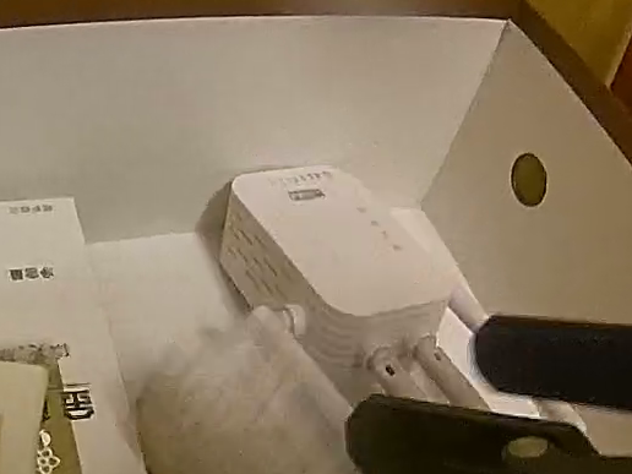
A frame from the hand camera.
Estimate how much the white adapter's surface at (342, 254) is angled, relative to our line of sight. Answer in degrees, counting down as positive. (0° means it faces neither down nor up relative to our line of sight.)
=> -53
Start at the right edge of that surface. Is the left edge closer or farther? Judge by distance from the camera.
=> Closer
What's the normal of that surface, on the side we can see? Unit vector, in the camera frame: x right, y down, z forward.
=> (0.23, -0.79, -0.57)
